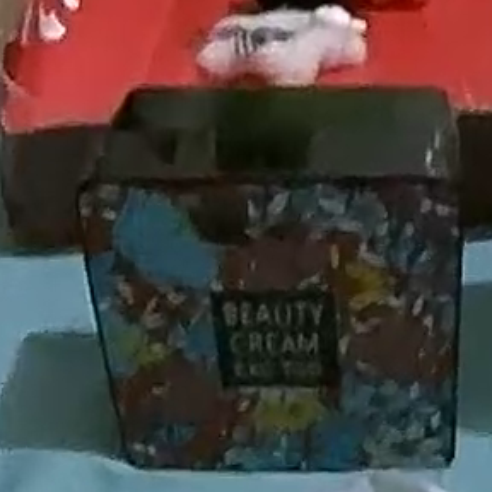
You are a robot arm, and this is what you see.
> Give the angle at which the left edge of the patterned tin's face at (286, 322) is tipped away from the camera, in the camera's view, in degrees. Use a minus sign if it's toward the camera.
5
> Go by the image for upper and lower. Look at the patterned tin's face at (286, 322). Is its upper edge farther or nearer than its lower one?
nearer
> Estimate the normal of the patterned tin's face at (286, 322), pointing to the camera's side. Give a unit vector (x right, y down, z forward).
[-0.10, 0.53, -0.84]
